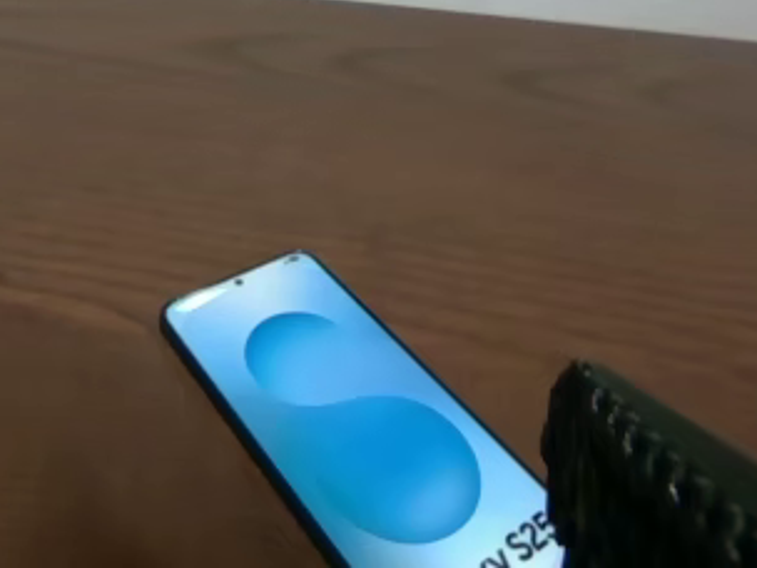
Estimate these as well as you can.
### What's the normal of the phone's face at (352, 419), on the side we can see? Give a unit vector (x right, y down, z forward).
(0.16, -0.72, -0.68)

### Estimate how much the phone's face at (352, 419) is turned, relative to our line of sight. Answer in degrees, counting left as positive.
-11

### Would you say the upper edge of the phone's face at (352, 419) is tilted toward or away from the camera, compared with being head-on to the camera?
away from the camera

